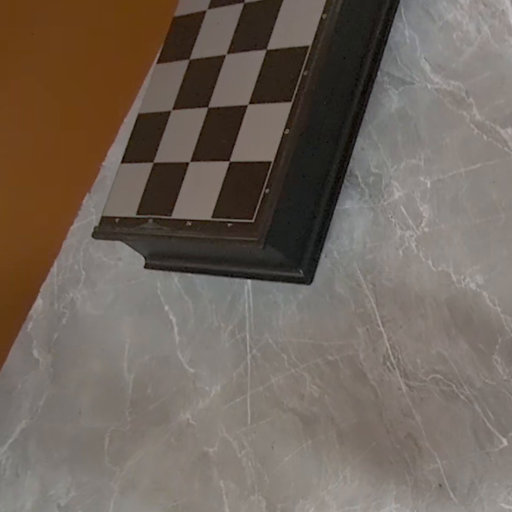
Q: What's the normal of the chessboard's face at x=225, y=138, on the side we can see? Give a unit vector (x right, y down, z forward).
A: [-0.67, -0.46, -0.58]
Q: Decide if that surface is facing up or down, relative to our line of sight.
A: up
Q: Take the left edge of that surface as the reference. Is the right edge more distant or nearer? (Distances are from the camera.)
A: nearer
